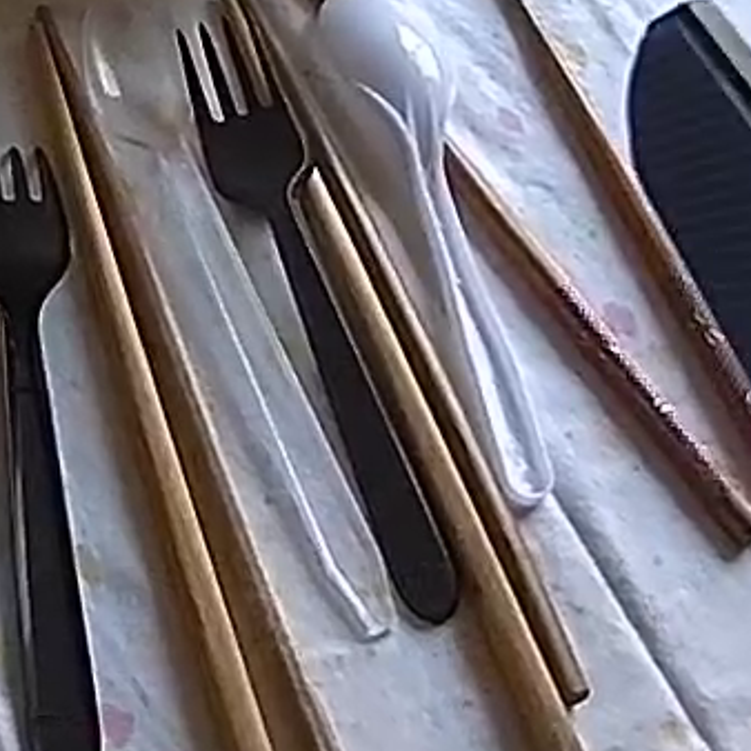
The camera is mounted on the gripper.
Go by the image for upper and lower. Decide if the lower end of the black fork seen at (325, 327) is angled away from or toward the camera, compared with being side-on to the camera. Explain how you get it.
Ends: lower (444, 621); upper (204, 28)
Axis, upper to lower (right, down, forward): x=0.36, y=0.84, z=-0.40
Result: toward

